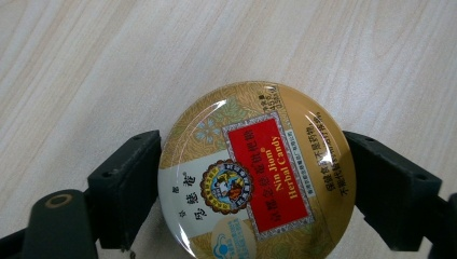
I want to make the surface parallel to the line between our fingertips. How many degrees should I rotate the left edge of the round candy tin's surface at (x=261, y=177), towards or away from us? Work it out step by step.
Normal (right, down, forward): (0.04, -0.15, -0.99)
Line between the fingertips: (1.00, 0.00, 0.00)
Result: Turn it away from us by 2 degrees.

